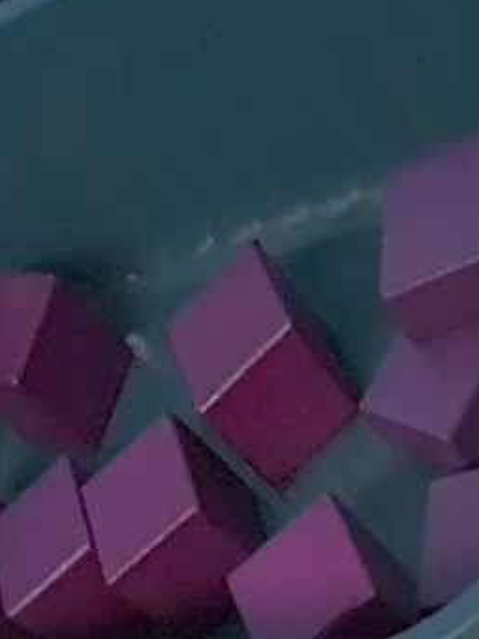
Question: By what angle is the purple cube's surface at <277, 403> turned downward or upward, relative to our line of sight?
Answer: 34° down

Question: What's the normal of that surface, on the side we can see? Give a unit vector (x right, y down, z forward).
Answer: x=0.20, y=0.51, z=-0.83

